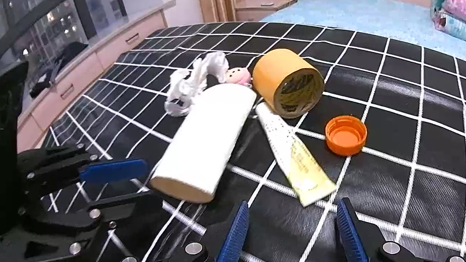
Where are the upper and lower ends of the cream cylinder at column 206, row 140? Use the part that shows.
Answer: column 239, row 81 and column 177, row 202
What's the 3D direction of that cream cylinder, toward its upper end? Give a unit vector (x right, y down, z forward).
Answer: x=0.36, y=-0.74, z=0.57
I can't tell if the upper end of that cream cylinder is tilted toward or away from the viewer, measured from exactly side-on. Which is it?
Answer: away
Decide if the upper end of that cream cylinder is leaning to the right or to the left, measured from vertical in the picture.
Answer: right
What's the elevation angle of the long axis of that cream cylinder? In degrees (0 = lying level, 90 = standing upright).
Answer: 0 degrees
